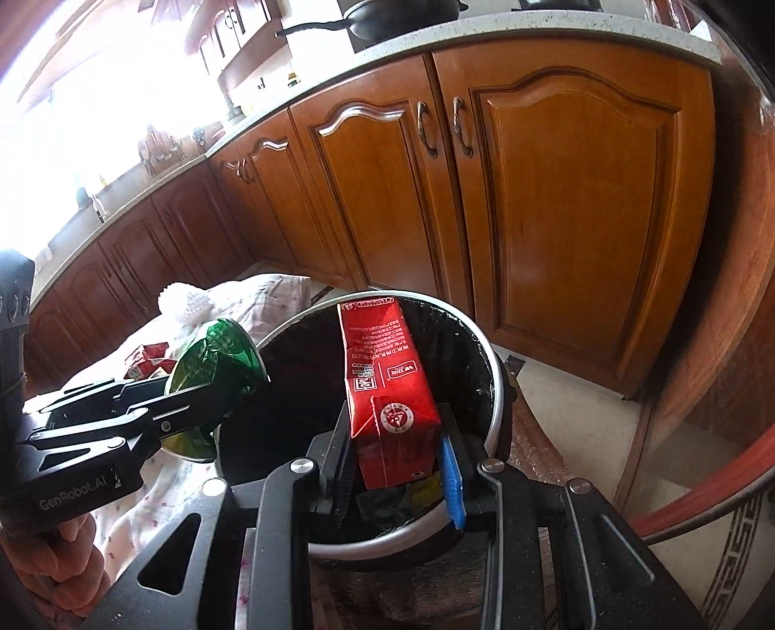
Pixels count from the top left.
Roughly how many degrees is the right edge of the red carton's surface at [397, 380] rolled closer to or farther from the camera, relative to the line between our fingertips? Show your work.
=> Normal (right, down, forward): x=-0.05, y=-0.80, z=-0.60
Line between the fingertips: x=1.00, y=0.00, z=-0.02
Result: 2° closer to the camera
